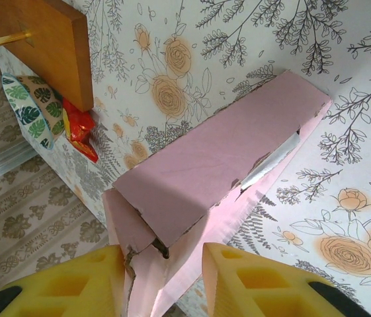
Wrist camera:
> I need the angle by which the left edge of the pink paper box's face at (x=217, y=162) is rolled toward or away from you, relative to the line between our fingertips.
7° toward
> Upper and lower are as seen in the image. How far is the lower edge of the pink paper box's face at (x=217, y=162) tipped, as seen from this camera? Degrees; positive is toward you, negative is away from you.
39
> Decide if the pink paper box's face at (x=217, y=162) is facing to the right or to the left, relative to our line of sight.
right
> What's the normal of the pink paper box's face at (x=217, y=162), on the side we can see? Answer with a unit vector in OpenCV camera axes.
x=0.18, y=-0.61, z=-0.77
